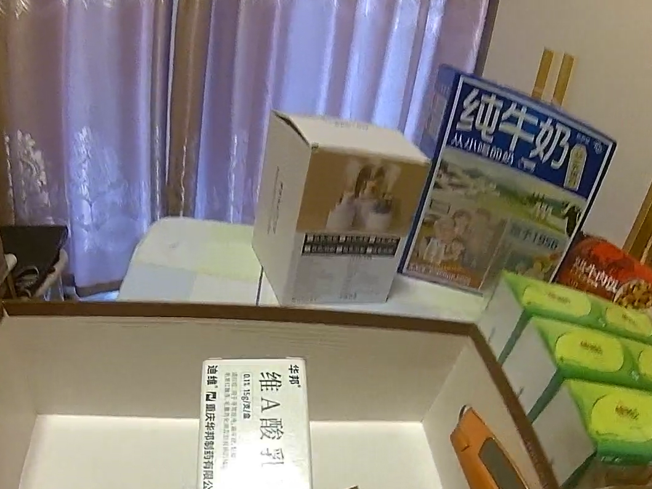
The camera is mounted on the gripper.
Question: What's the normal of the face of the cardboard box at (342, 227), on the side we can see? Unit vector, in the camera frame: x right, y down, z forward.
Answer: [0.33, 0.51, -0.79]

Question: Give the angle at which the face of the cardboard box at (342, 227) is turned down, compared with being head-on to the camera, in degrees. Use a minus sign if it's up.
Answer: 31

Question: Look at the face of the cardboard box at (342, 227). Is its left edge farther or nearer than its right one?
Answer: Nearer.

